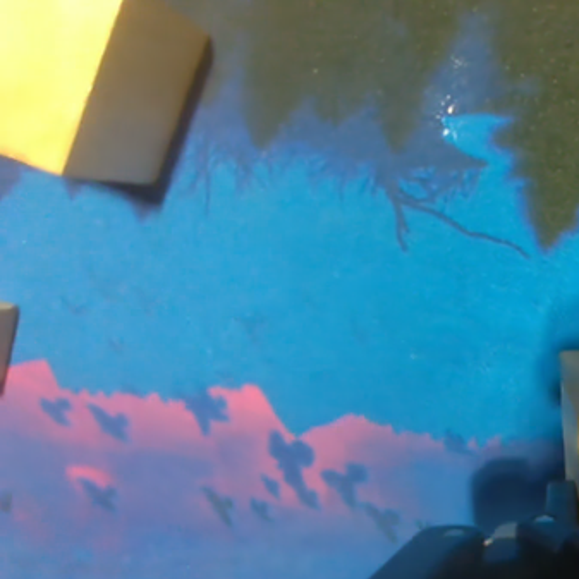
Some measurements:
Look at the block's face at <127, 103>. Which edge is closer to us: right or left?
left
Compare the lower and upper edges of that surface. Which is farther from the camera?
lower
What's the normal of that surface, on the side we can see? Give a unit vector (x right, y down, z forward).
(0.90, 0.37, -0.21)
